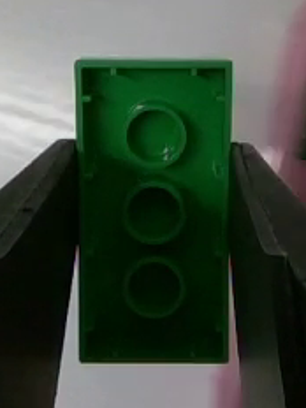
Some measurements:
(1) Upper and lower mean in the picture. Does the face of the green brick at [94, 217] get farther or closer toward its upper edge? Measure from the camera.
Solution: closer
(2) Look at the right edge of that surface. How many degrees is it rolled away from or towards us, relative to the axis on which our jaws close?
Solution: away by 1°
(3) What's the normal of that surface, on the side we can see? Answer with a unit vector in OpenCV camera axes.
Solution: (-0.03, 0.20, -0.98)
